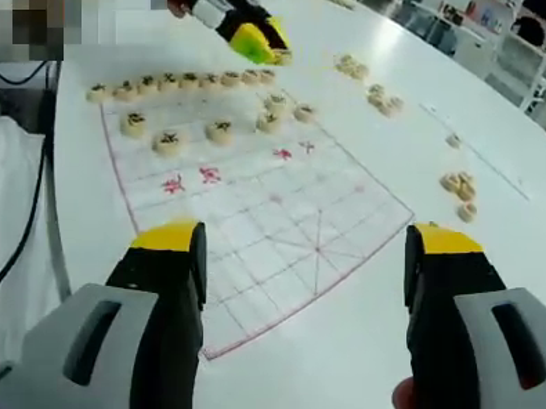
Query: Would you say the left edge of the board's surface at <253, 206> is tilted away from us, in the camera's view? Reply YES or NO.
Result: NO
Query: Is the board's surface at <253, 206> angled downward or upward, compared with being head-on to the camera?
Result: Up.
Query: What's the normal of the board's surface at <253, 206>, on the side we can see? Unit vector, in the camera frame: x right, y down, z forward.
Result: x=0.25, y=-0.57, z=-0.78
